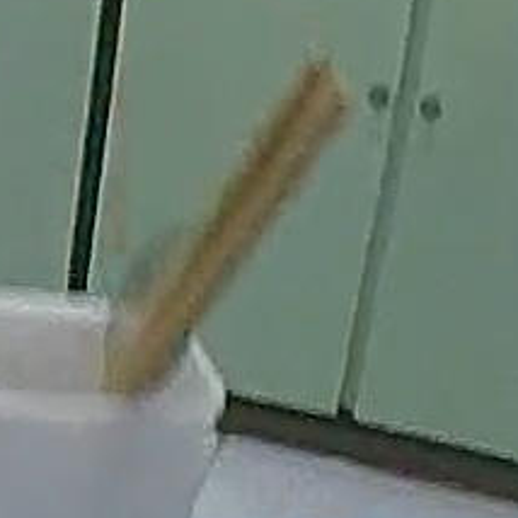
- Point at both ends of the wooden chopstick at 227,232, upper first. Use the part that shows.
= 340,69 and 114,395
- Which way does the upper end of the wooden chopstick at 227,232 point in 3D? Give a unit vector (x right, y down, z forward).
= (0.52, -0.72, -0.46)
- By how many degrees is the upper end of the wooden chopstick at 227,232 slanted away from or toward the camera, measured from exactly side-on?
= toward the camera by 28°
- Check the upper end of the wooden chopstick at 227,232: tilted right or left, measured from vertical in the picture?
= right
